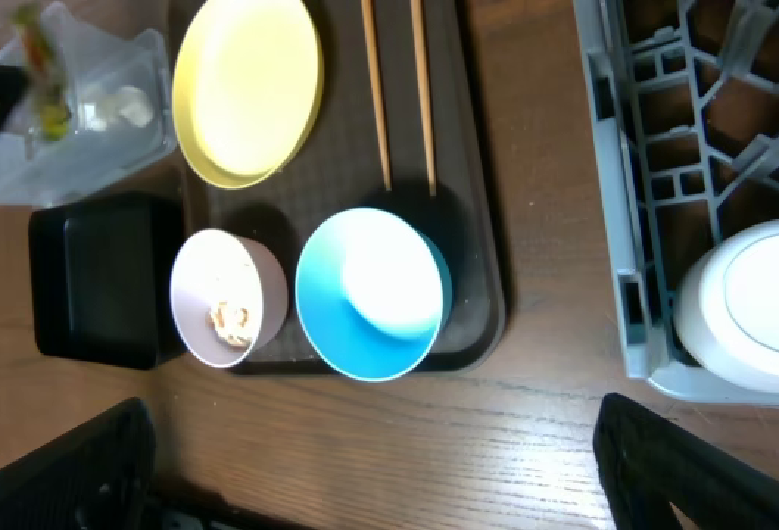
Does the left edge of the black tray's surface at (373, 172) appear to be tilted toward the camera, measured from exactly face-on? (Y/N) N
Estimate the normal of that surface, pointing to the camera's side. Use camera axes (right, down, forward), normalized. x=-0.50, y=0.05, z=-0.86
